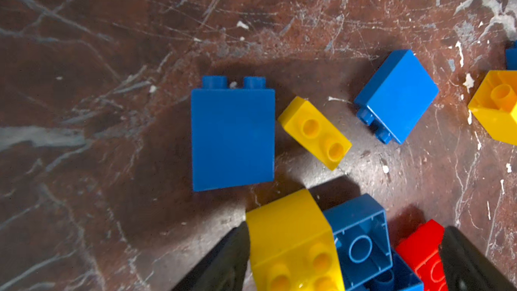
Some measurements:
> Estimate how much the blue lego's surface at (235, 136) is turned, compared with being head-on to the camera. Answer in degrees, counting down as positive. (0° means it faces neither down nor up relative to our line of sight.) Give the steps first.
Normal (right, down, forward): x=0.09, y=0.25, z=-0.96
Result: 13
